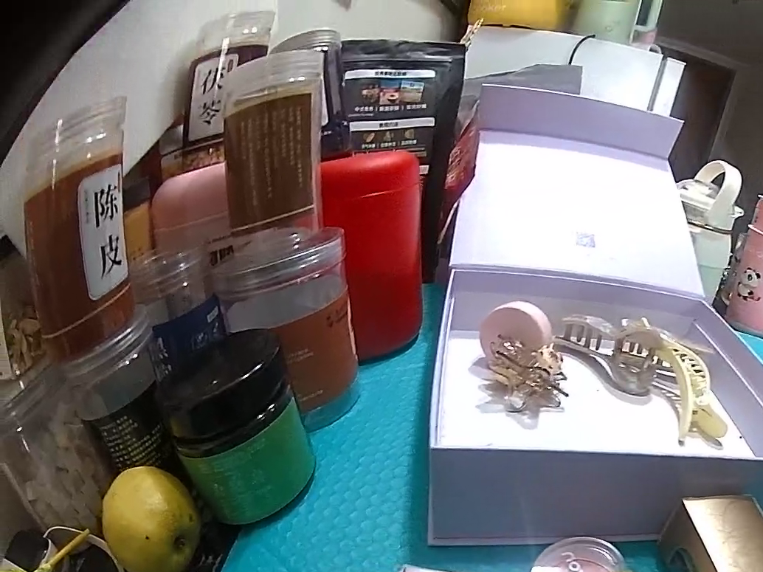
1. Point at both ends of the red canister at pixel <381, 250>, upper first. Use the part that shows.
<370, 150> and <398, 351>
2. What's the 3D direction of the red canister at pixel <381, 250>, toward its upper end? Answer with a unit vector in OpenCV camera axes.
x=-0.19, y=-0.92, z=-0.33
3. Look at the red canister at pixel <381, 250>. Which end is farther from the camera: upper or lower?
Lower.
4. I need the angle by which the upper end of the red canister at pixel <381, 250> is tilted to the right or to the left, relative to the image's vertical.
8 degrees left.
